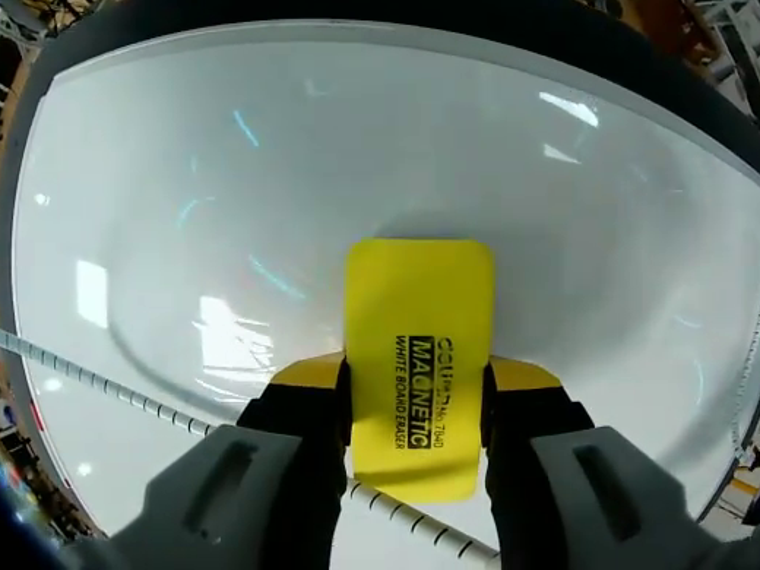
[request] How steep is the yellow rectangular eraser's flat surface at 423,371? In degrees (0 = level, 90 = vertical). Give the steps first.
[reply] Normal (right, down, forward): (-0.10, -0.01, -1.00)
Up: (-0.02, 0.10, -0.99)
Result: 8 deg
